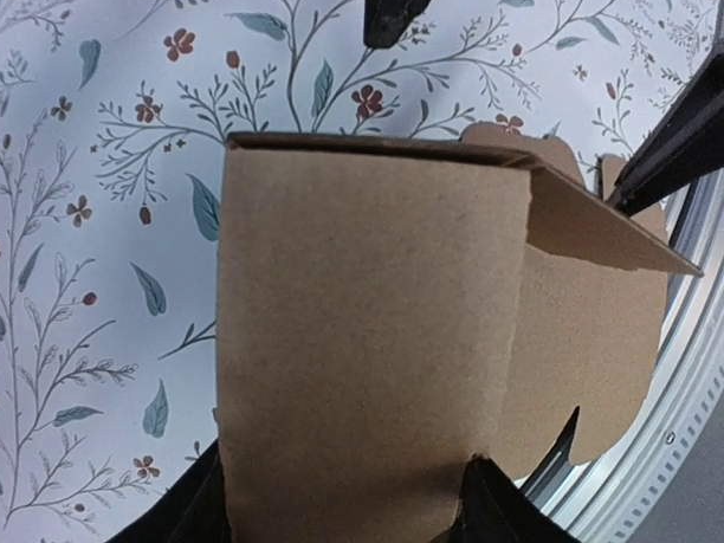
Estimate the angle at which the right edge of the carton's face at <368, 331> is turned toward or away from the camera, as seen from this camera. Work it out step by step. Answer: Normal (right, down, forward): x=0.06, y=0.11, z=-0.99
Result: 4° away from the camera
